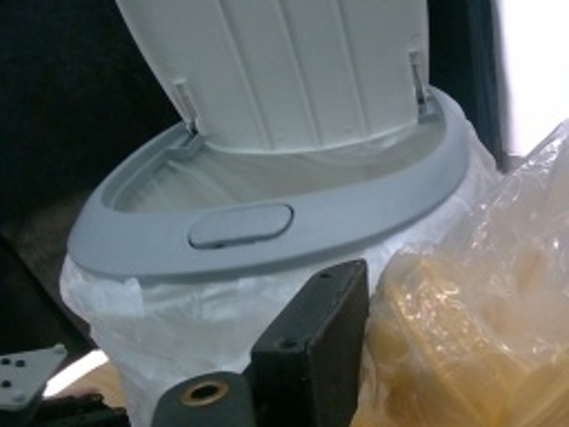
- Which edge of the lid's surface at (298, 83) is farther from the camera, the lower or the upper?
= lower
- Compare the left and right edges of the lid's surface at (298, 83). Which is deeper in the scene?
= left
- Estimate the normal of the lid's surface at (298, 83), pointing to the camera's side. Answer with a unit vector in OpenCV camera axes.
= x=-0.23, y=0.49, z=-0.84
